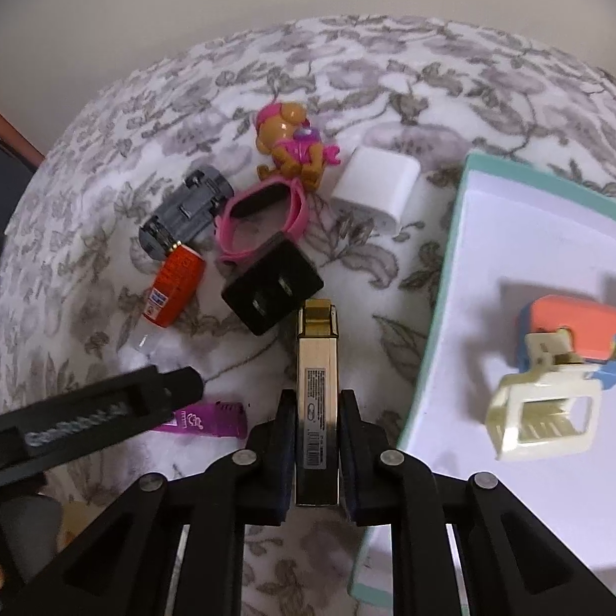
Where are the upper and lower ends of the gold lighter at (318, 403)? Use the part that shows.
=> (316, 299) and (319, 506)
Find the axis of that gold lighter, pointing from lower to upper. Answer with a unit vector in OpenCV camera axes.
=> x=-0.01, y=-0.92, z=0.40
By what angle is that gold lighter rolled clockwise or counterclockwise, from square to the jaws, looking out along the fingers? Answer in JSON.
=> {"direction": "CCW", "degrees": 1}
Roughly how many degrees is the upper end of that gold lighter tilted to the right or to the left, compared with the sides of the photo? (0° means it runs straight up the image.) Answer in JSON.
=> {"direction": "left", "degrees": 1}
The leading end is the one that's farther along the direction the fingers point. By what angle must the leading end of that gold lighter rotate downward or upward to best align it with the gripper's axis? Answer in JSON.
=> {"turn": "down", "degrees": 53}
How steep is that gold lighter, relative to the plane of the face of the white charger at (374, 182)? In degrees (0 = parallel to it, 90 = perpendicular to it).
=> 8°
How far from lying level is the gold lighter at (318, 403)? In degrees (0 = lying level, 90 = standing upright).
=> 5°
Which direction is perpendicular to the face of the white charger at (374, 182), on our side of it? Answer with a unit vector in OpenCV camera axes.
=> x=-0.25, y=-0.26, z=-0.93
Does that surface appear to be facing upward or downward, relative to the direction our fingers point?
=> up
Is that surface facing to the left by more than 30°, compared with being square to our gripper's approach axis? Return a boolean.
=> false
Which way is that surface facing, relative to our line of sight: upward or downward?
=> up
